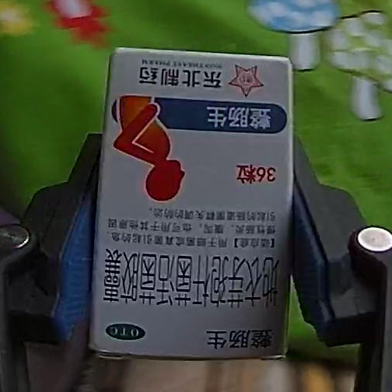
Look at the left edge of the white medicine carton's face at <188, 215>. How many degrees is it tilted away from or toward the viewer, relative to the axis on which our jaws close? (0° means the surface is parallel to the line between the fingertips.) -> 4 deg toward
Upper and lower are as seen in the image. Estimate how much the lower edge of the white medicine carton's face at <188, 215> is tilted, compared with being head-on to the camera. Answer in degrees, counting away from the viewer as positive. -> -1
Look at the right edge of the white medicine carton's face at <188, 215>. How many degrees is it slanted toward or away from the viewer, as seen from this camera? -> 4 deg away
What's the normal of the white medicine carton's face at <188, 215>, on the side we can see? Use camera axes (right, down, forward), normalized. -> [0.09, -0.06, -0.99]
